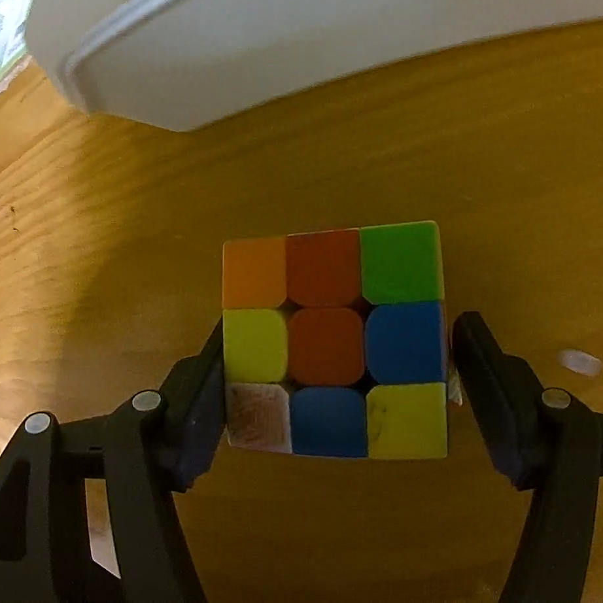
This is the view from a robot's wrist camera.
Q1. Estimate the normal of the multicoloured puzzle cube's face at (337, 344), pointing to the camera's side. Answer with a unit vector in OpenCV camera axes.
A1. [-0.34, -0.02, -0.94]

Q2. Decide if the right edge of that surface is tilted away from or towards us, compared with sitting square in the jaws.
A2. towards us

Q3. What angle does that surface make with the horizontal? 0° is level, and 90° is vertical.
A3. 6 degrees

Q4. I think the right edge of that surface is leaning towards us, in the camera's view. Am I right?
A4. yes

